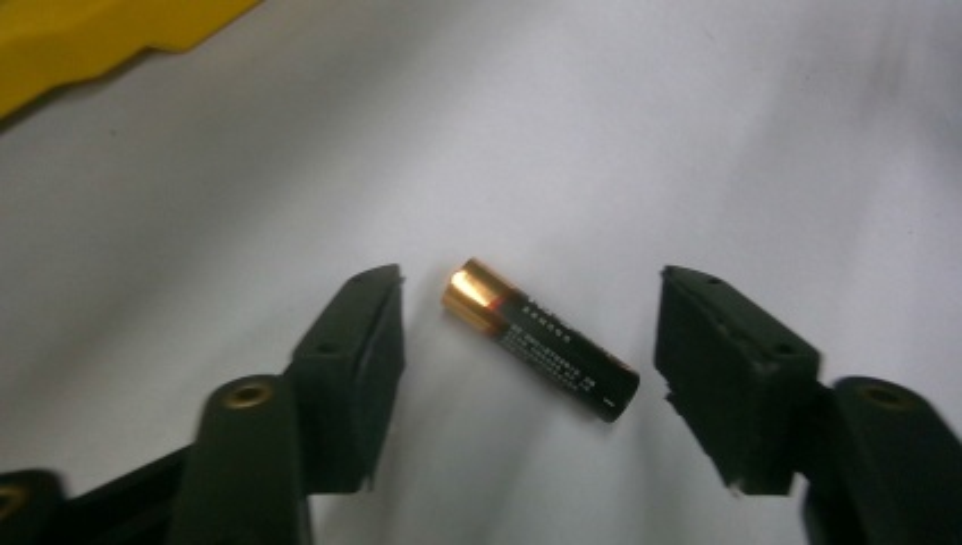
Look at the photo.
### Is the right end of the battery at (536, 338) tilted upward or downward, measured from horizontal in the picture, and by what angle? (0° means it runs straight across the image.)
Down by 35 deg.

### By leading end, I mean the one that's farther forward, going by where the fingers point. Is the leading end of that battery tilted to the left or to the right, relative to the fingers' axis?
Left.

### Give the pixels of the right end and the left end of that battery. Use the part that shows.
(628, 403) and (450, 277)

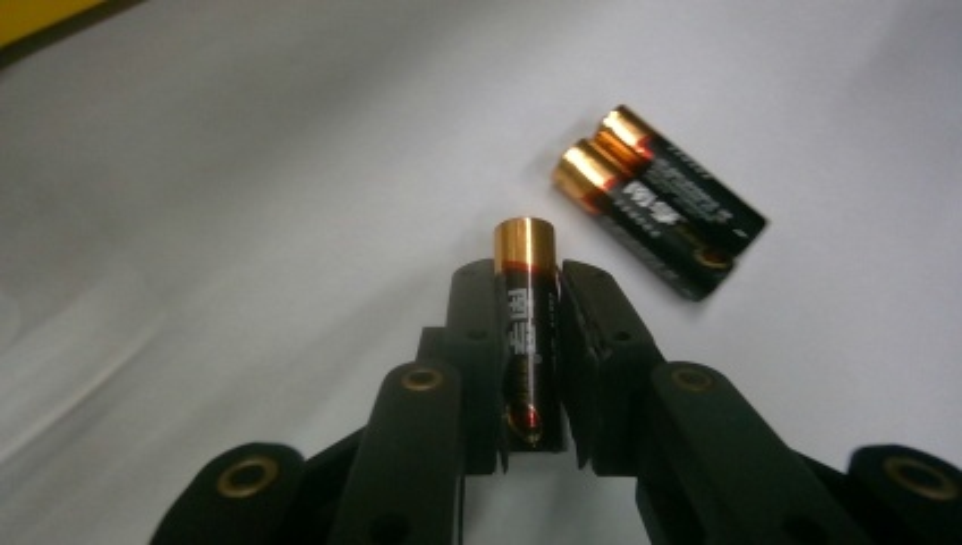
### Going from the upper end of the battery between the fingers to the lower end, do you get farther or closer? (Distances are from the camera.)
Closer.

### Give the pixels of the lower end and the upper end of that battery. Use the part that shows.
(534, 451) and (523, 218)

